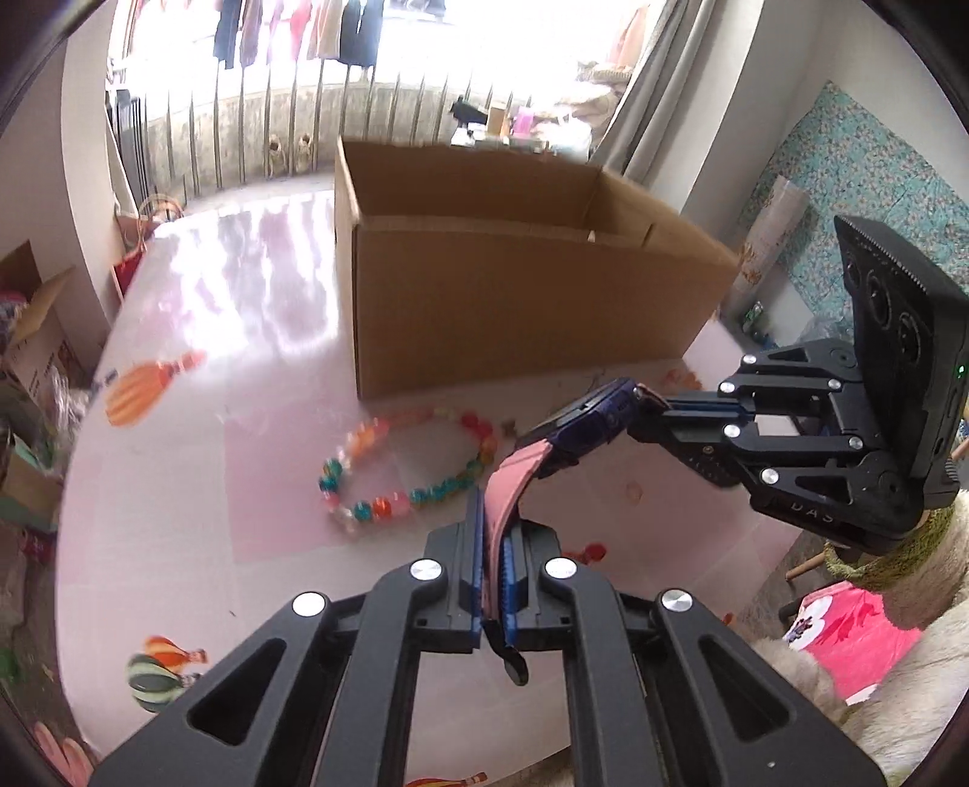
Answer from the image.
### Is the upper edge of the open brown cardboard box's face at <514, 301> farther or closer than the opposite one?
Closer

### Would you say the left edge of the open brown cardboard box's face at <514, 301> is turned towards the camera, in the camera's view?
Yes

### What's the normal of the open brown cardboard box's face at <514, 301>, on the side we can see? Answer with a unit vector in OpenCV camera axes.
(0.33, 0.78, -0.53)

